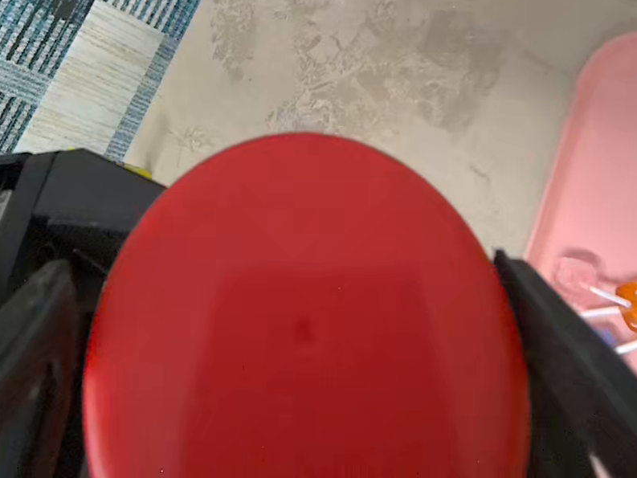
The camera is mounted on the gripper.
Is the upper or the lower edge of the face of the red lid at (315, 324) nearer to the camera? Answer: lower
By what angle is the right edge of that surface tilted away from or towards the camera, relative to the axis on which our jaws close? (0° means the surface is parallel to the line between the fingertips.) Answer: away by 1°
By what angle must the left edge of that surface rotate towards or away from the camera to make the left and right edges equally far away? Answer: turn it away from the camera by 4°
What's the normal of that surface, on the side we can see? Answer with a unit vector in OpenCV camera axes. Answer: [0.08, -0.28, -0.96]
